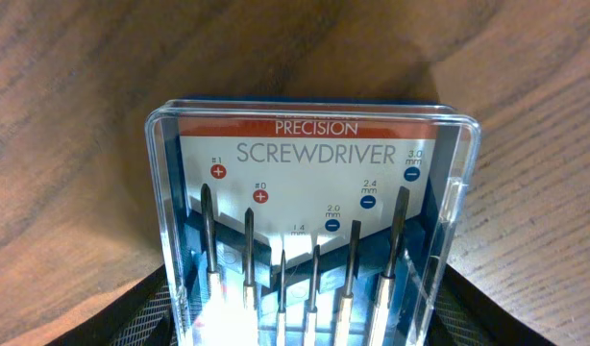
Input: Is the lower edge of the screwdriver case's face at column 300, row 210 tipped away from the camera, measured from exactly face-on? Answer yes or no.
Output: yes
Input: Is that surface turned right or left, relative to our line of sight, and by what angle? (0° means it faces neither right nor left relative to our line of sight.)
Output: right by 3 deg
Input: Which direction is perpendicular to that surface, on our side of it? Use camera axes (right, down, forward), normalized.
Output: [0.03, 0.36, -0.93]
